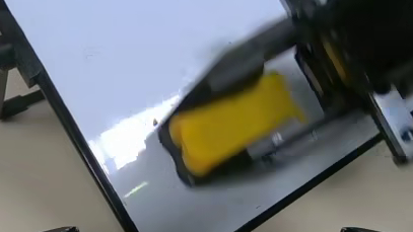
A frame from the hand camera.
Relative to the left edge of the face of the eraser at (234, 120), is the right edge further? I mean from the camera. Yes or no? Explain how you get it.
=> Normal (right, down, forward): (0.17, -0.42, -0.89)
Result: Yes
